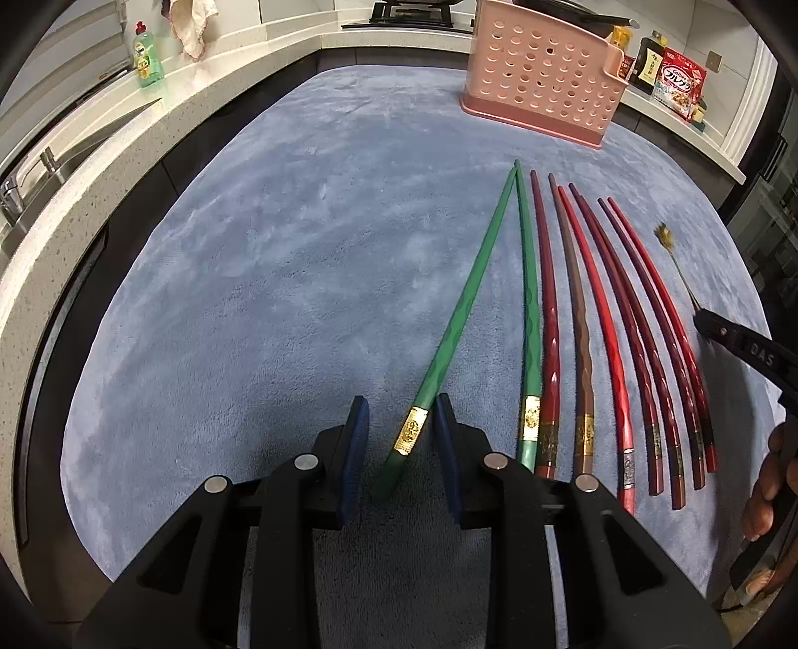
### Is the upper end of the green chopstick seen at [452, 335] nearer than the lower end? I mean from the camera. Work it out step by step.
Ends: upper [515, 165]; lower [376, 500]
Axis, lower to upper (right, down, forward): x=0.42, y=-0.79, z=0.45
Result: No.

